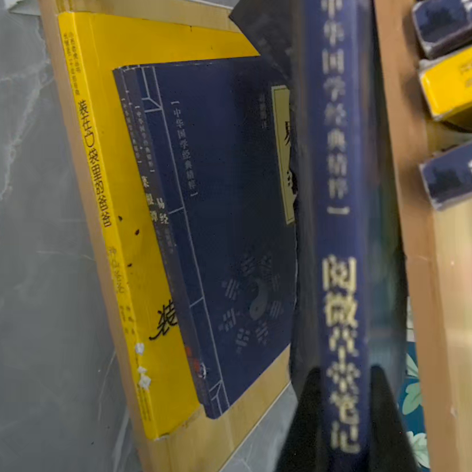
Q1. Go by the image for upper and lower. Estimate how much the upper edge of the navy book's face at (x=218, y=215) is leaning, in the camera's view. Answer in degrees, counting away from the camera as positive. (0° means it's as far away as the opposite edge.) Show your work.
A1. Normal (right, down, forward): x=0.70, y=0.08, z=-0.71
Result: -4

